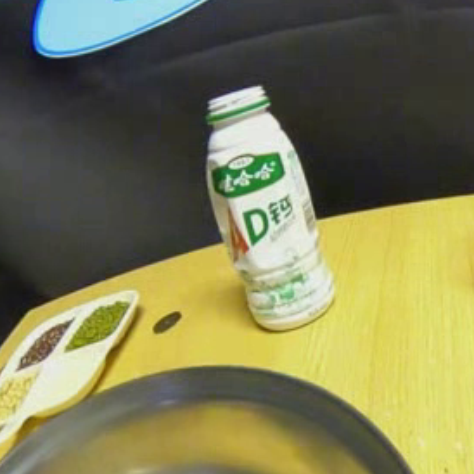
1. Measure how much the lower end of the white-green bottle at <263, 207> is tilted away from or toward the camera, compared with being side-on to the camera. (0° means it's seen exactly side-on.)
12 degrees away from the camera
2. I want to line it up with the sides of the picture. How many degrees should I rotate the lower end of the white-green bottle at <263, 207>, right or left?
turn it 15 degrees left
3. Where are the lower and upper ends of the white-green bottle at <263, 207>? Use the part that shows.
<301, 325> and <237, 90>
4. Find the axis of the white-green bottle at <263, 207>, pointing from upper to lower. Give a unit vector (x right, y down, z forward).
x=0.32, y=0.92, z=0.23
